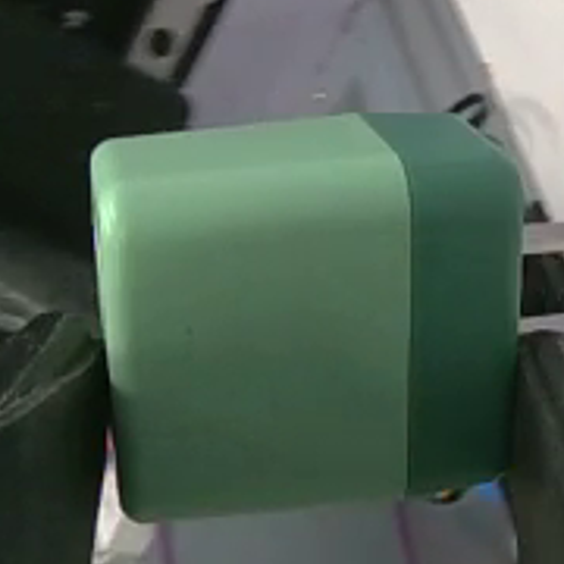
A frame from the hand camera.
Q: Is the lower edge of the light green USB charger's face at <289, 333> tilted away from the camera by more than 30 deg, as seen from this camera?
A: no
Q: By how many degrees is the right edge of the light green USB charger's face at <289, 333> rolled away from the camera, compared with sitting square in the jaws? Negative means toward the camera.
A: 8
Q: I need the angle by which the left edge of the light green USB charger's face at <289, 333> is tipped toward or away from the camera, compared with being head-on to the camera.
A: 7 deg toward the camera
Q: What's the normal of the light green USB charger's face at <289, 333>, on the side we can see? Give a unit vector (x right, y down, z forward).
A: x=0.11, y=0.28, z=-0.95
